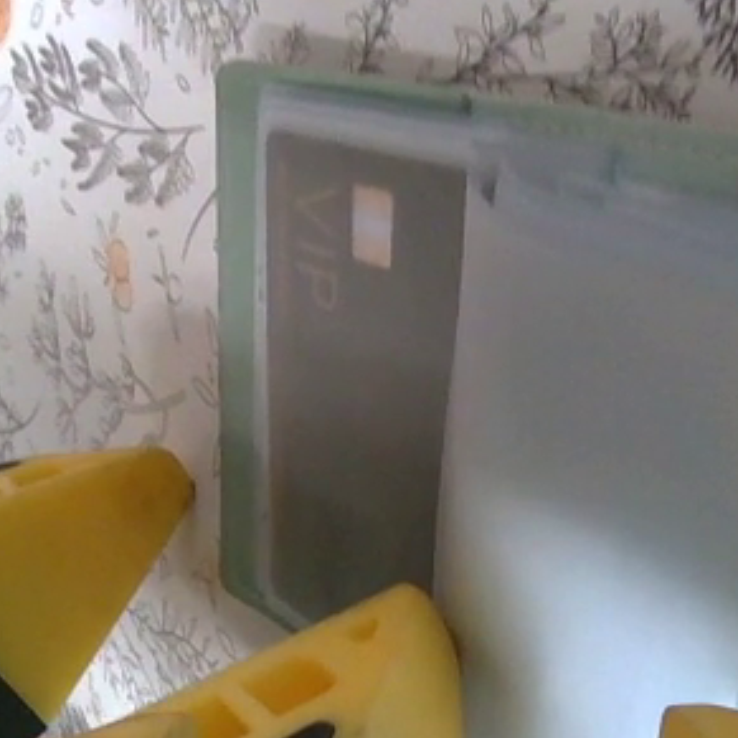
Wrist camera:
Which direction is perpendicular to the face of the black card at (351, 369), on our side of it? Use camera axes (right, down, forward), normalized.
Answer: (-0.82, 0.17, -0.55)
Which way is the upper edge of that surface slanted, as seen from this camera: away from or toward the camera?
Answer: Toward.
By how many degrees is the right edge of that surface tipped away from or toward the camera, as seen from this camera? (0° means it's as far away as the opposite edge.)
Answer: 57 degrees toward.
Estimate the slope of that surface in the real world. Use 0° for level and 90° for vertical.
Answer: 3 degrees.
